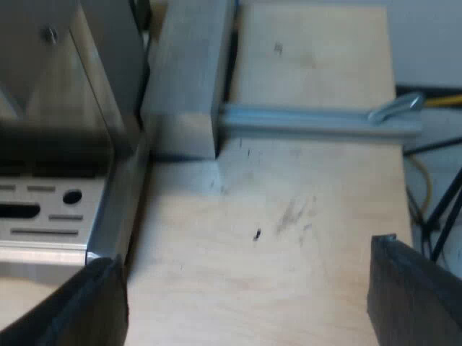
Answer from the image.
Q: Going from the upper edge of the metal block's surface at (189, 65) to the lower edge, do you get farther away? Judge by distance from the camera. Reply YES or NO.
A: NO
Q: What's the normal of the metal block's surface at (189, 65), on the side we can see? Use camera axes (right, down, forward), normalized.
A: (-0.06, -0.56, -0.83)
